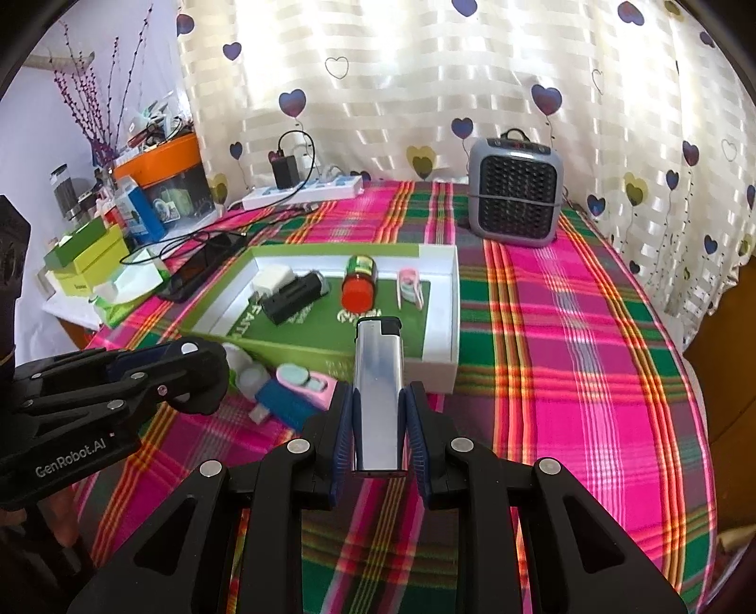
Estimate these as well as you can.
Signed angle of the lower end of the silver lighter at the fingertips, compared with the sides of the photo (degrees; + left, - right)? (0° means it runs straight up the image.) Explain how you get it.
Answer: Ends: lower (380, 477); upper (375, 316)
Result: -2
